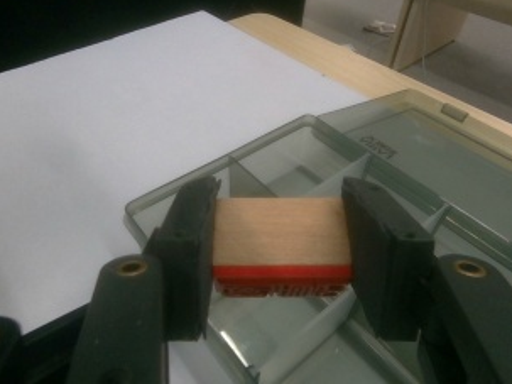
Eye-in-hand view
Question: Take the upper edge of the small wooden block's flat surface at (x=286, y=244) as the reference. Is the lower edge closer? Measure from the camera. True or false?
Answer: True.

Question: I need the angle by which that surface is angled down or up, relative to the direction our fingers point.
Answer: Up by 35°.

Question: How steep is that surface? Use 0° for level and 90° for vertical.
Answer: 27°.

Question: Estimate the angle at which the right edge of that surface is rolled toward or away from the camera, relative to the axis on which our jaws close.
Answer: Away by 1°.

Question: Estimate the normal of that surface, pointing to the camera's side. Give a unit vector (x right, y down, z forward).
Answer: (0.05, -0.28, -0.96)

